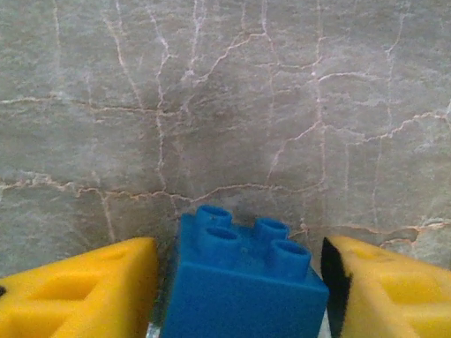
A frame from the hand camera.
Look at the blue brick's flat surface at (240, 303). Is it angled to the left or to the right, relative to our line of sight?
To the right
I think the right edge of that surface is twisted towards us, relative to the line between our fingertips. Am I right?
No
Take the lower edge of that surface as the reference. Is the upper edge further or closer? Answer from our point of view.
Closer
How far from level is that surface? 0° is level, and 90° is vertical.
1 deg
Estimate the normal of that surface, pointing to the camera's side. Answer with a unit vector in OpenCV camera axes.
x=0.12, y=0.18, z=-0.98
